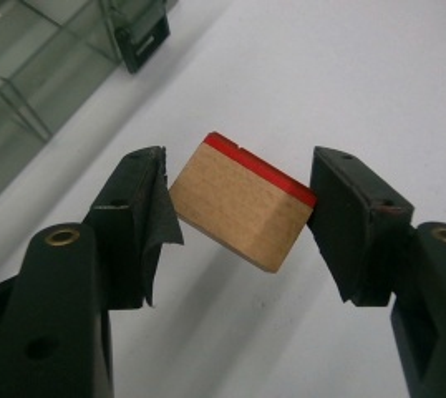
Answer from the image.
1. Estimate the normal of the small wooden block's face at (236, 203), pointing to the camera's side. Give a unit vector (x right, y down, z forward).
(0.09, -0.13, -0.99)
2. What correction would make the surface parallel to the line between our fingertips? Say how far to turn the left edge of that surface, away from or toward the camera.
turn it 4 deg away from the camera
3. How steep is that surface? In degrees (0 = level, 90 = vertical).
9 deg
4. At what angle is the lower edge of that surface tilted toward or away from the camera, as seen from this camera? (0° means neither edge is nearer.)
7 deg toward the camera
